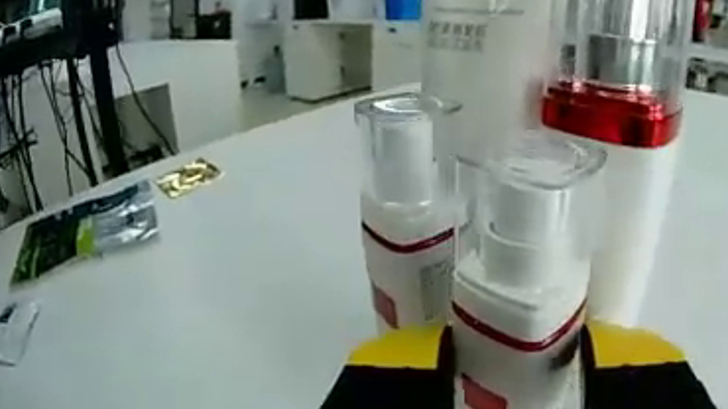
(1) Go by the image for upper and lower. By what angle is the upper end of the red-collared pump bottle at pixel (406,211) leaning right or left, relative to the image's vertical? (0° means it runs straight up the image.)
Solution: 3 degrees left
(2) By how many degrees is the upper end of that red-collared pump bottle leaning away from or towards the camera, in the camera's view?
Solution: 14 degrees towards the camera
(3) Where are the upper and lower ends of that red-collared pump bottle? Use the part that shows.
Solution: (404,93) and (414,328)
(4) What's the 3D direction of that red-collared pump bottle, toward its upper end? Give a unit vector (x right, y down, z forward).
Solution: (-0.05, -0.98, -0.21)
